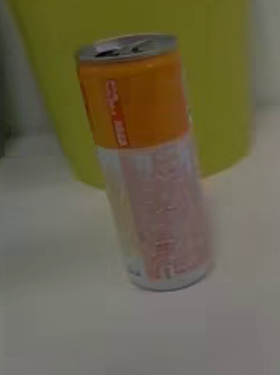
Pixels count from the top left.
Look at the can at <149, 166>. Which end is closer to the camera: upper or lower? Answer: upper
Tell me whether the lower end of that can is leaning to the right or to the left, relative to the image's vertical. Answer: right
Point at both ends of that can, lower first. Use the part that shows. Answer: <174, 289> and <121, 36>
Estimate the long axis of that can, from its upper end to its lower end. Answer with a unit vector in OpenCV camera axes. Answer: (0.19, 0.90, 0.40)
